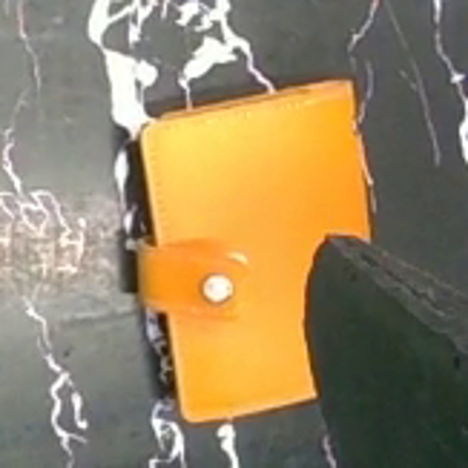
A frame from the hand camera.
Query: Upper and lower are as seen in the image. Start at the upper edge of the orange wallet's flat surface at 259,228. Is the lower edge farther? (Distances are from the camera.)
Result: Yep.
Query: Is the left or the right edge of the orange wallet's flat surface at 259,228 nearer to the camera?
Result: Left.
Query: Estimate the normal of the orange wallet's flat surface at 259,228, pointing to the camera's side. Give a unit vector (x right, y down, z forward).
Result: x=0.43, y=0.15, z=-0.89
